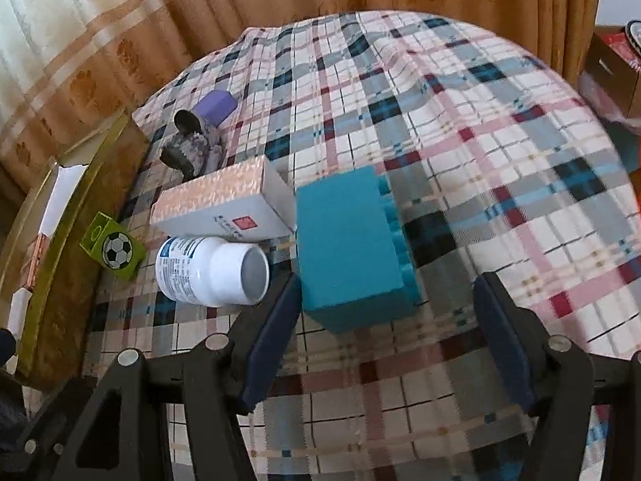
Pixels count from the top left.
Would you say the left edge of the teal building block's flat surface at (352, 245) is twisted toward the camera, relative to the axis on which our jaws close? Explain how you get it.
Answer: Normal (right, down, forward): [-0.36, -0.55, -0.75]
Line between the fingertips: [0.98, 0.02, -0.20]
Result: no
